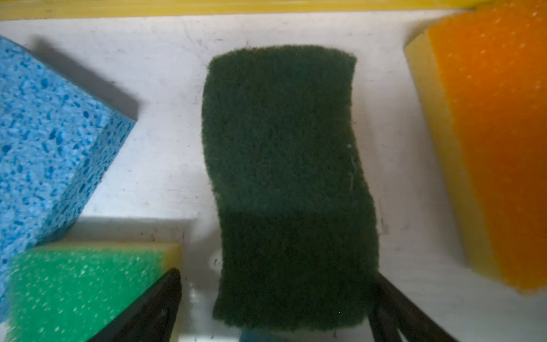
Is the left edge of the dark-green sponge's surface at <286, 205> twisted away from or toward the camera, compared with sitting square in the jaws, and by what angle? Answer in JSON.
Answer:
{"direction": "away", "degrees": 7}
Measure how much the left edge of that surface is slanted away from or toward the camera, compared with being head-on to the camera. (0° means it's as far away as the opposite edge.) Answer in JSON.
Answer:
{"direction": "away", "degrees": 2}
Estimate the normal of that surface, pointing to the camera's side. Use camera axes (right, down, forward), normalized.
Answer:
(-0.10, -0.05, -0.99)
